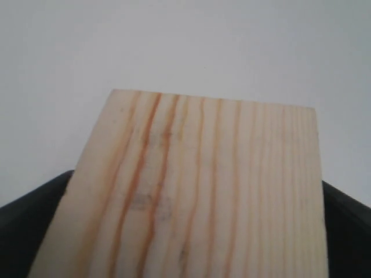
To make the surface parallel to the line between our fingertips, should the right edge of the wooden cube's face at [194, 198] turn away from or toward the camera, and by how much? Turn it away from the camera by 4 deg.
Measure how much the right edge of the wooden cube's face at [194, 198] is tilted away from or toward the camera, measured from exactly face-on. Toward by 1 deg.
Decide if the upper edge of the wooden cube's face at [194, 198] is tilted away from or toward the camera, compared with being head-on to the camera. Away.
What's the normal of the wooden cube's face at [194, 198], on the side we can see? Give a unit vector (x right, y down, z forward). x=-0.05, y=-0.53, z=-0.85
